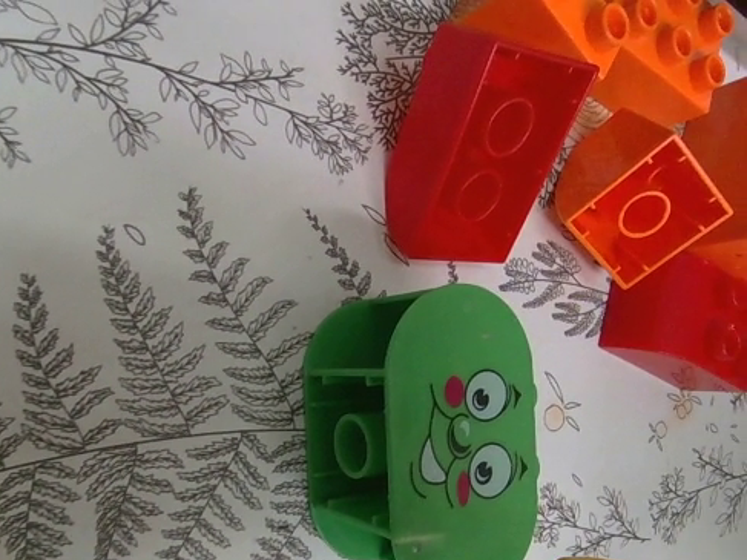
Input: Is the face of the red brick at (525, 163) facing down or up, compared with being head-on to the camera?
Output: Down
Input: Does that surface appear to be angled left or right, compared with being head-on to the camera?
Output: Right
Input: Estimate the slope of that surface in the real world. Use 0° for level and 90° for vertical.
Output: 35°
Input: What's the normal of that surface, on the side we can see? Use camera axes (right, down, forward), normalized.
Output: [0.48, 0.47, -0.74]
